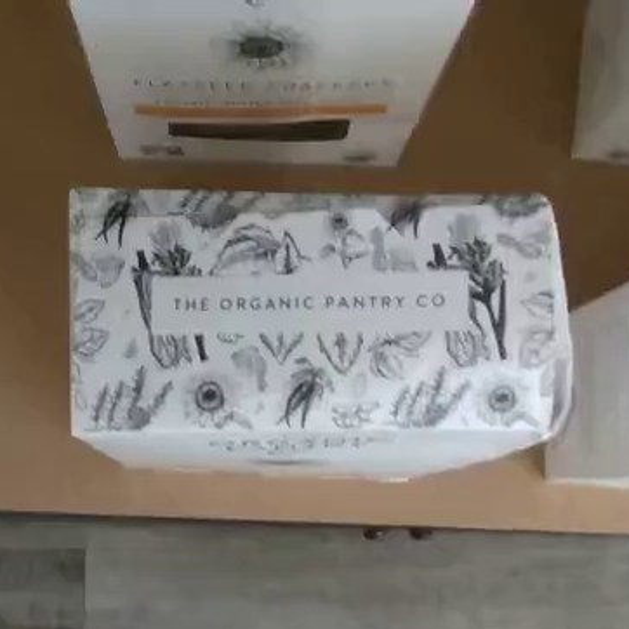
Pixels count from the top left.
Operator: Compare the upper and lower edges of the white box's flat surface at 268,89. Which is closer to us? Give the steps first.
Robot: Normal (right, down, forward): (-0.01, 0.98, -0.19)
Result: The upper edge
